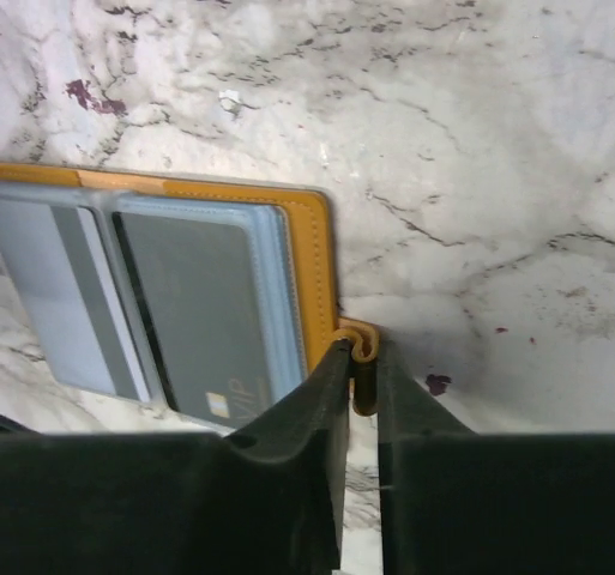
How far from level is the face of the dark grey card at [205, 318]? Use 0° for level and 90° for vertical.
2 degrees.
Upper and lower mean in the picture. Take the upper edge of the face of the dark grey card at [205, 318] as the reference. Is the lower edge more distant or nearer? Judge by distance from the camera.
More distant.
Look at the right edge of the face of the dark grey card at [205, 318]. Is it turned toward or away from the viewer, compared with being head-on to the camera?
Toward the viewer.
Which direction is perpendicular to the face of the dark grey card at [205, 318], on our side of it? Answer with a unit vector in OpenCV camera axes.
x=-0.47, y=0.42, z=-0.78
